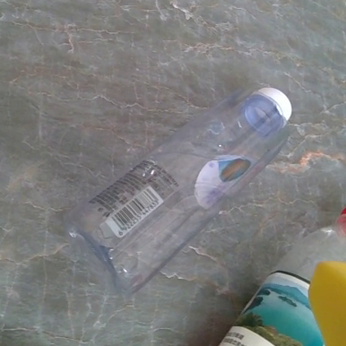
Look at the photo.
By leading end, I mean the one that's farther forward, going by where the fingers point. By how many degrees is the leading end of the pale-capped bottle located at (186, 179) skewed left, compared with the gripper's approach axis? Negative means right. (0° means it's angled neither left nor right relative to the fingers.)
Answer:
-44
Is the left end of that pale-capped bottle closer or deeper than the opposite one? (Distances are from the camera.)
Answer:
Closer.
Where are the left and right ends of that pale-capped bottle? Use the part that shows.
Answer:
(94, 263) and (282, 92)
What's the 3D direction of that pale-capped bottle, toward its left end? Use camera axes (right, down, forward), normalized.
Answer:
x=-0.62, y=0.54, z=-0.57
